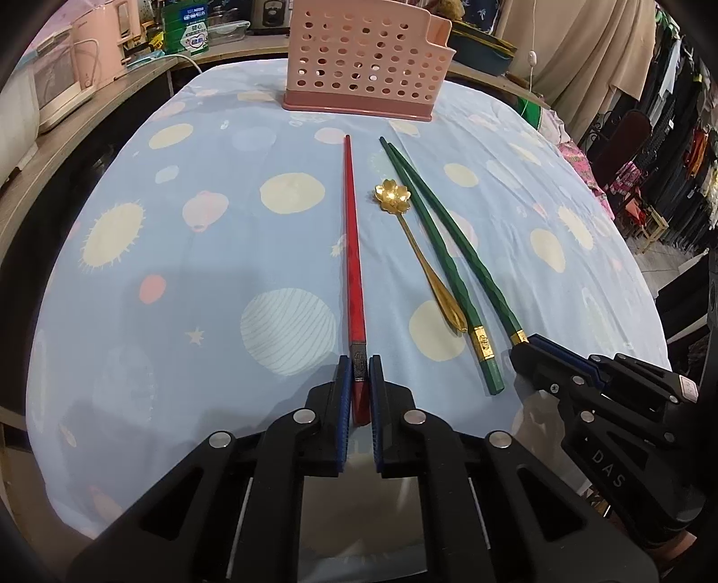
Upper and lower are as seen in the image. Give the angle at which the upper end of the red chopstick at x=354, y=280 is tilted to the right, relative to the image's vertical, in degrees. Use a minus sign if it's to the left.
-3
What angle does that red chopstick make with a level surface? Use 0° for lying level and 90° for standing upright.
1 degree
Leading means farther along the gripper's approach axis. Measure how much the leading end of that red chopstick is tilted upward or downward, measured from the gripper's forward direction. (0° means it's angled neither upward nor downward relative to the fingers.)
Up by 44 degrees
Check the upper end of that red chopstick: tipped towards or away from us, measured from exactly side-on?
Away
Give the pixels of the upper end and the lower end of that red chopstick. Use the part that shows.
x=347, y=134 and x=362, y=425
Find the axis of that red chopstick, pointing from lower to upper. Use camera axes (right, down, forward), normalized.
x=-0.05, y=-0.86, z=0.50
